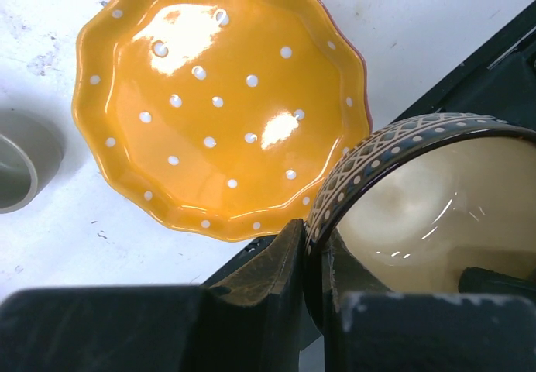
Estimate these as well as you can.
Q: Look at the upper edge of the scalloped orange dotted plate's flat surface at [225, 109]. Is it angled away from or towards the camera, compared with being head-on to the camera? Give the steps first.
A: Normal (right, down, forward): x=-0.01, y=0.48, z=-0.88
Result: towards the camera
